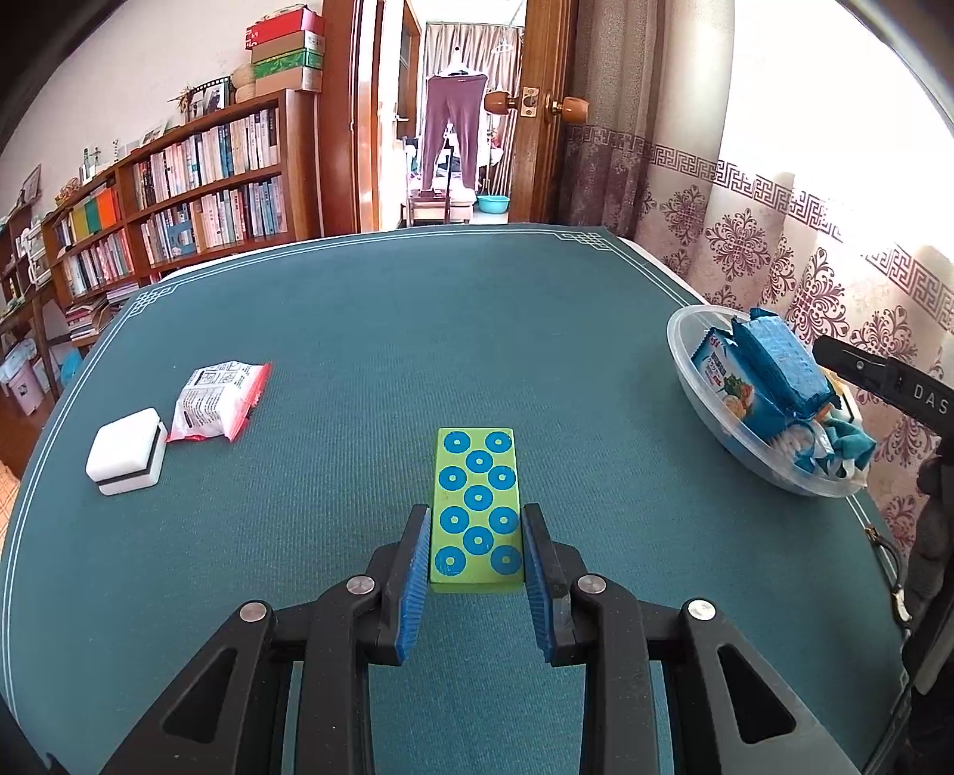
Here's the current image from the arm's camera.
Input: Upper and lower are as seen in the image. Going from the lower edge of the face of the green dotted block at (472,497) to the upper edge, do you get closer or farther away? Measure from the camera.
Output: farther away
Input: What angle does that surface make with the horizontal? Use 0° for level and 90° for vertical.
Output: 5 degrees
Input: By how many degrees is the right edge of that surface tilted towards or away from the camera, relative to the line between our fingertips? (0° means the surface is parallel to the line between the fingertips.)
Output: 0 degrees
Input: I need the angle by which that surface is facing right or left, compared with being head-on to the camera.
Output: 0 degrees
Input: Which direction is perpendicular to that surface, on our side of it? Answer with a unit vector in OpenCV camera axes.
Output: (0.01, -0.69, -0.73)
